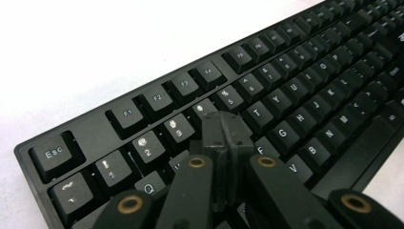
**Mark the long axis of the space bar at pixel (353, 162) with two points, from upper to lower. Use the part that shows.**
(390, 122) and (319, 198)

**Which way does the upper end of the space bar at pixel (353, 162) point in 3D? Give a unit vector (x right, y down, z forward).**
x=0.80, y=-0.46, z=0.39

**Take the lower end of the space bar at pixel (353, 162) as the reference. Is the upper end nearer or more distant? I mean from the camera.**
More distant

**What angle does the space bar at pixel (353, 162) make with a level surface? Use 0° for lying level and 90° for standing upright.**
0°

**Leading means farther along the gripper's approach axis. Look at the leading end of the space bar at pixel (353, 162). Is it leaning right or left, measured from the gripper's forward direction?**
Right

